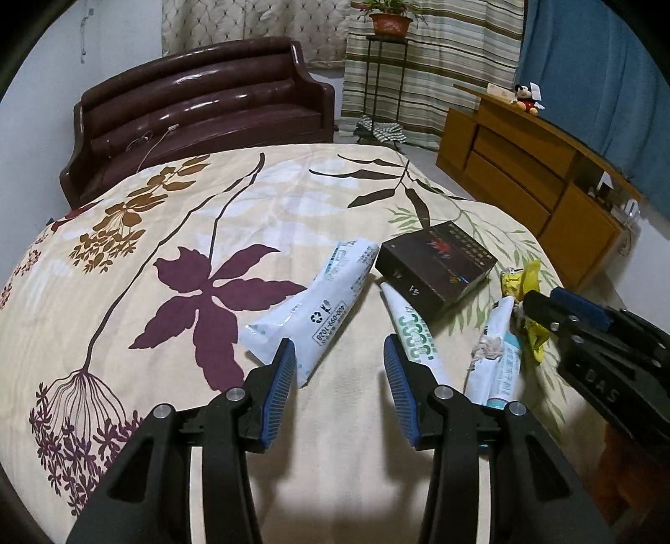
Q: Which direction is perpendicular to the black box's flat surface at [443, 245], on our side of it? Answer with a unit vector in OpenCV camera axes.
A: (0.19, -0.70, -0.69)
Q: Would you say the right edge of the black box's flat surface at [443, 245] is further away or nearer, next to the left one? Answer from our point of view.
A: further away
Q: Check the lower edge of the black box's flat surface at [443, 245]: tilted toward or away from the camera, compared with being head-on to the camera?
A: toward
